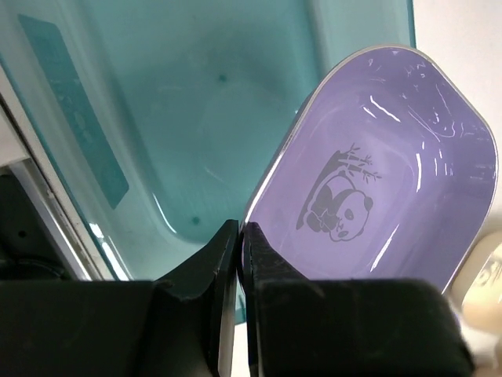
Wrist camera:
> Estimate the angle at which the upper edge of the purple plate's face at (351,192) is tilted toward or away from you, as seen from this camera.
Toward by 10 deg.
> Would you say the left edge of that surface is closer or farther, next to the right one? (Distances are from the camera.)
Closer.
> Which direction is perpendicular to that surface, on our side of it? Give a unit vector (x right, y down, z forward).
(0.28, 0.13, -0.95)
